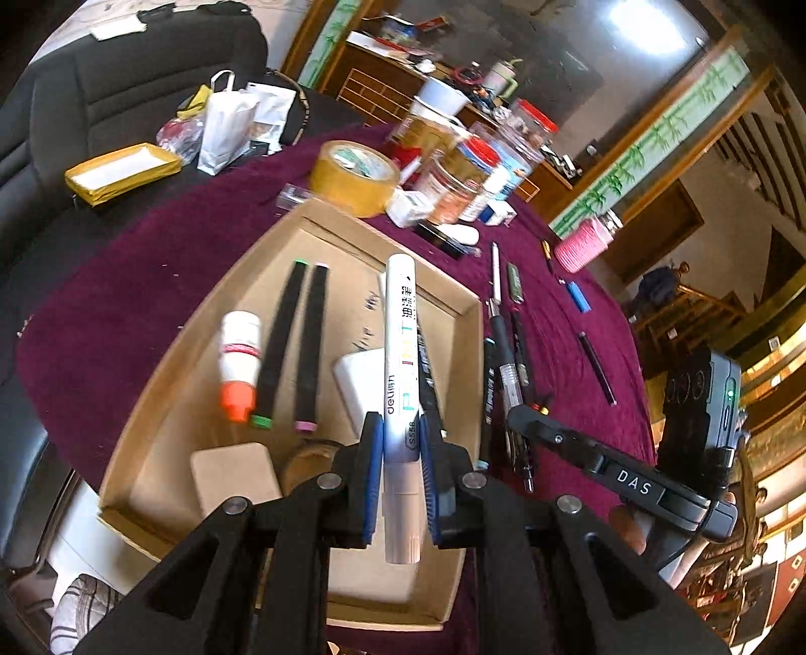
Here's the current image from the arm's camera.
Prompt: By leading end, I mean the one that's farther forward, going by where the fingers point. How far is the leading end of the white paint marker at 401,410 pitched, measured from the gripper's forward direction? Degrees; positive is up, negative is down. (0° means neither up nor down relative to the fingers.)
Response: 51

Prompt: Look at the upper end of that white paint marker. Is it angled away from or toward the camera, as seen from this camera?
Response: away

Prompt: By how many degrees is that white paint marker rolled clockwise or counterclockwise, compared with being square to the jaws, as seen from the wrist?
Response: 0 degrees

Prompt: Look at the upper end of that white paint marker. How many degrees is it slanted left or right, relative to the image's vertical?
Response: 0 degrees

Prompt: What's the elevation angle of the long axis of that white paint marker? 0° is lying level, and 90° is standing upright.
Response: 9 degrees

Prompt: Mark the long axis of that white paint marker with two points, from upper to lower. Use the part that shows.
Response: 401,254 and 401,564

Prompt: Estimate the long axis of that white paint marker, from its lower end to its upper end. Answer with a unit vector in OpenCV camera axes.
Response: [0.00, -0.90, 0.44]

